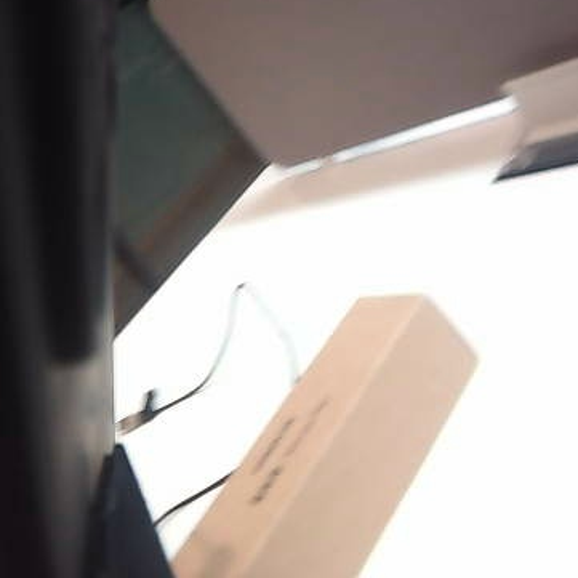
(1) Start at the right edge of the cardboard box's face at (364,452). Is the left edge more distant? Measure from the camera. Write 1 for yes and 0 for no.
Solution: 0
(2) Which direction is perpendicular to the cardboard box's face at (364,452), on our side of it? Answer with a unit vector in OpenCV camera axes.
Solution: x=0.62, y=-0.07, z=-0.78
